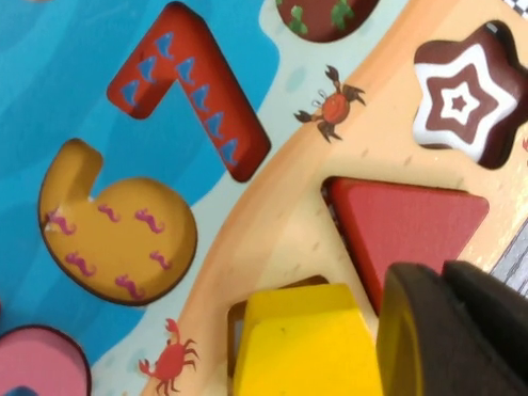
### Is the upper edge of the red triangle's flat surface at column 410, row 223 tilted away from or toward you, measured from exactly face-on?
toward me

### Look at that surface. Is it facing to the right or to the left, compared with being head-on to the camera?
to the right

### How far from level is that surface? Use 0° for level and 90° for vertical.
4°

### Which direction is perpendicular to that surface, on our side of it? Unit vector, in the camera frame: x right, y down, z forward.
[0.26, 0.16, -0.95]

